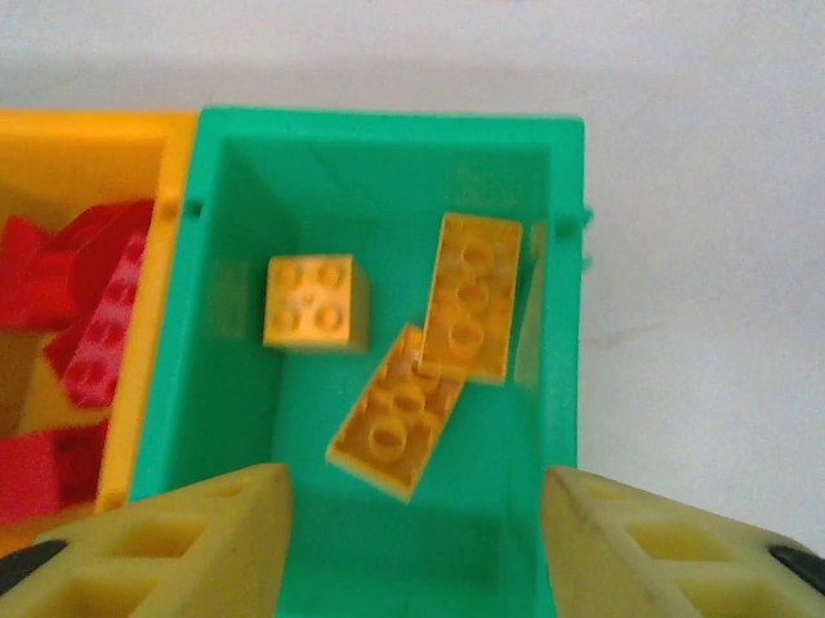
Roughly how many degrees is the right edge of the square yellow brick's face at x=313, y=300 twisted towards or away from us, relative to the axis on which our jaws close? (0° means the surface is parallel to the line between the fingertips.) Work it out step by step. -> Normal (right, down, forward): (-0.09, -0.18, -0.98)
Line between the fingertips: (1.00, 0.01, 0.00)
Result: 5 deg towards.
